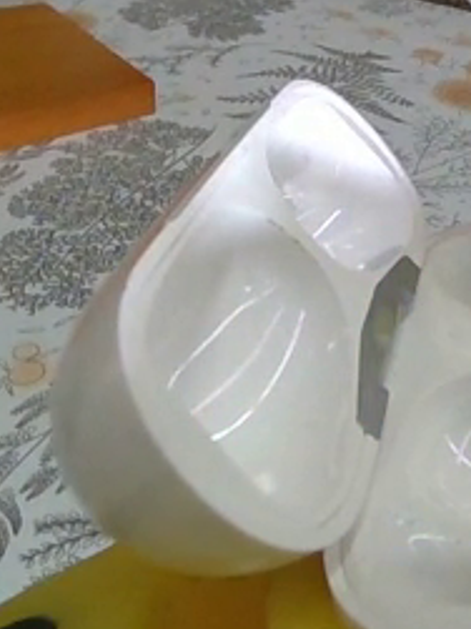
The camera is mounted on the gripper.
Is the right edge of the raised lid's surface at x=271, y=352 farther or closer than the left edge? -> Farther.
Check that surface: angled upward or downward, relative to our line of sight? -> Upward.
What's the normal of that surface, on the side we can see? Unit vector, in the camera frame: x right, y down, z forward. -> (0.62, -0.53, -0.58)
